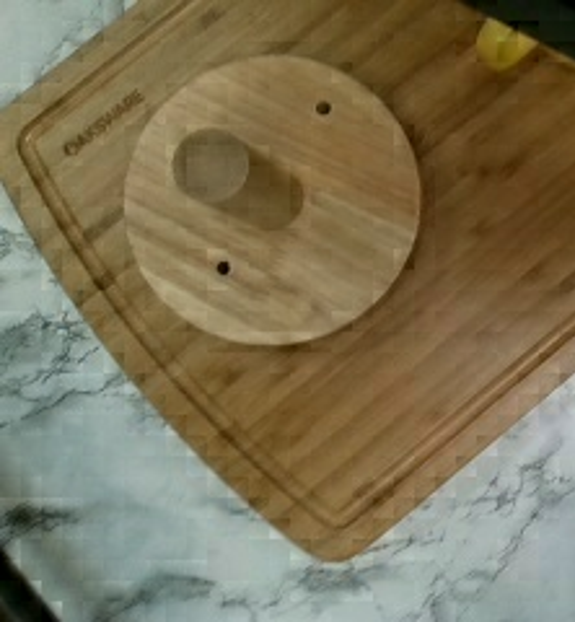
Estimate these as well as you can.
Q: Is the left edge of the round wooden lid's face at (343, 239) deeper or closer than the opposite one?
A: Deeper
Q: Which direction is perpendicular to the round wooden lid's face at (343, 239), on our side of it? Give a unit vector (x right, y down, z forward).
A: (-0.33, -0.05, -0.94)
